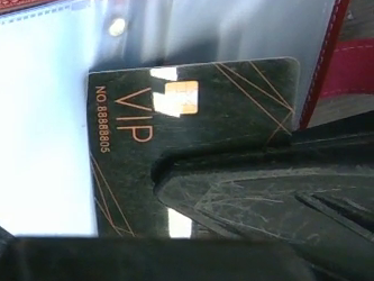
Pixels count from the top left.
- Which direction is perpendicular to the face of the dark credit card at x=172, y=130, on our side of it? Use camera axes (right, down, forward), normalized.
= x=0.15, y=0.51, z=-0.85
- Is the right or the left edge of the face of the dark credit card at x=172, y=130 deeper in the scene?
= right
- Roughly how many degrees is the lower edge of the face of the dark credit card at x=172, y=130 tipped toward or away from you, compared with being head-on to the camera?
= 30° away
